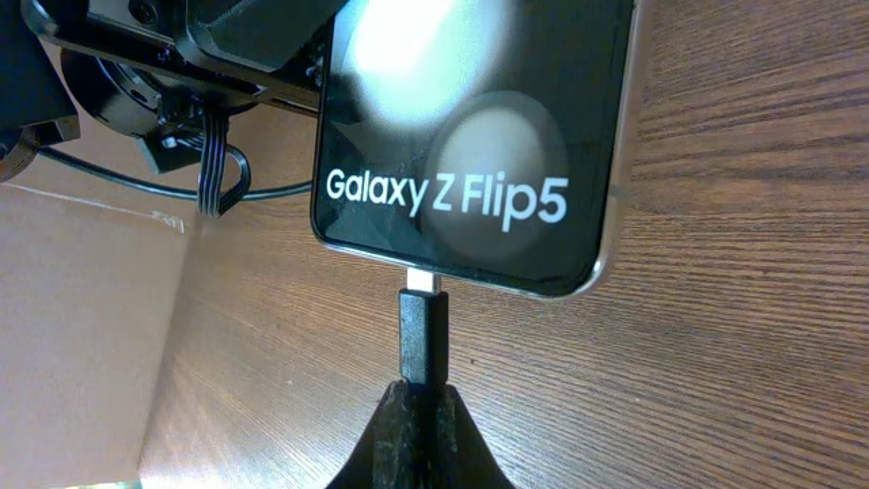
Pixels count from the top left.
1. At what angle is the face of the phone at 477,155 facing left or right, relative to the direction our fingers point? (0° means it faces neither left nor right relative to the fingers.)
Left by 37°
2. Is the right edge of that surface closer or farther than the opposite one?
Closer
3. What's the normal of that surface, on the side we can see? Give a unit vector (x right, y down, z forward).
[-0.57, -0.02, -0.82]
